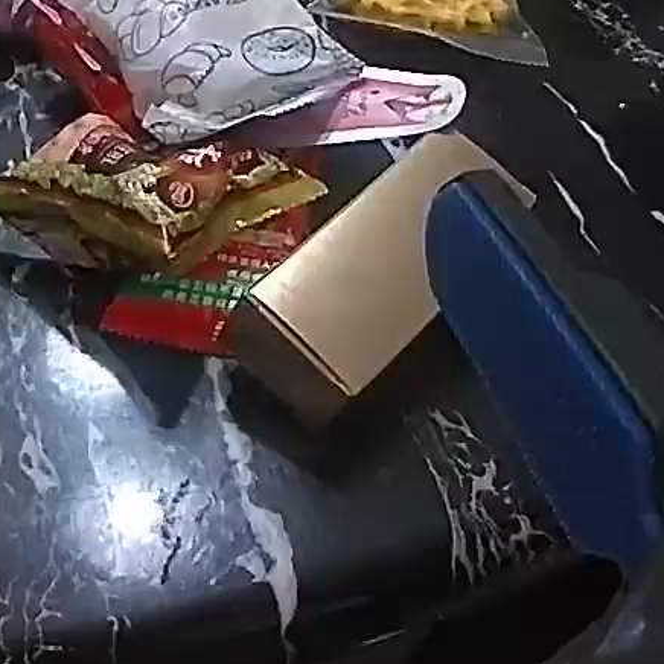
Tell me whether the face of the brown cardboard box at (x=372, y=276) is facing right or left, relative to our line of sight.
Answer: Right
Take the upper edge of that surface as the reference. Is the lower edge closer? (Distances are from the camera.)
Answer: Yes
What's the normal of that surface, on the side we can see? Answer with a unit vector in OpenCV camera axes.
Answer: x=0.31, y=-0.40, z=-0.86
